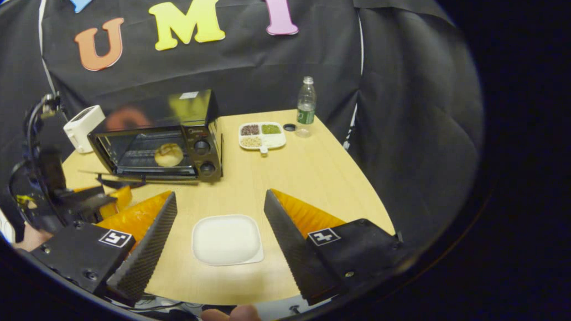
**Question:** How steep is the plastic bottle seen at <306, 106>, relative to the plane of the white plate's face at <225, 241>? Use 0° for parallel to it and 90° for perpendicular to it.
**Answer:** 74 deg

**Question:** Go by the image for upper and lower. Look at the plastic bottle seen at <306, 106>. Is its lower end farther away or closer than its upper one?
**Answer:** farther away

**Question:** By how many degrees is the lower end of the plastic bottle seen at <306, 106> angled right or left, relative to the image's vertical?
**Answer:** left by 6 deg

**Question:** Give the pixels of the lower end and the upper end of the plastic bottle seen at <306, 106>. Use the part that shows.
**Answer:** <302, 136> and <308, 76>

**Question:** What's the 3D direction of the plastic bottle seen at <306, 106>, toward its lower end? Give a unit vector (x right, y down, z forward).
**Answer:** x=-0.14, y=0.86, z=0.49

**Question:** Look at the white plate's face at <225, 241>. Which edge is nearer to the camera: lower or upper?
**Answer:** the lower edge

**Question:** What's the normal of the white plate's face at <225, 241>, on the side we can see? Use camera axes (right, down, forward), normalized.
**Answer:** x=0.09, y=-0.70, z=-0.71

